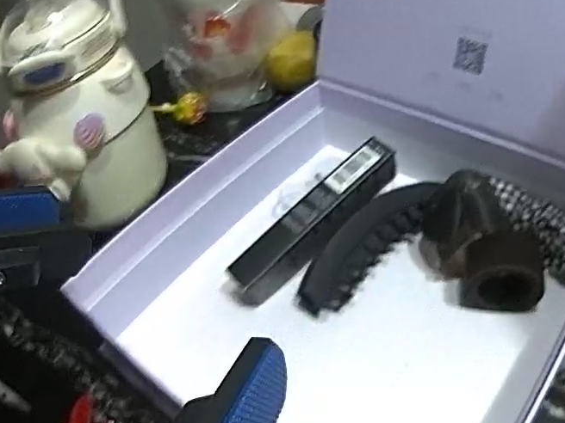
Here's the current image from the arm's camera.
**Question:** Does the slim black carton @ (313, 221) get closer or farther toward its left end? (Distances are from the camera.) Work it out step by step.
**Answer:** Ends: left (237, 296); right (390, 148)
Axis, right to left (right, down, forward): [-0.72, 0.67, -0.17]
Result: closer

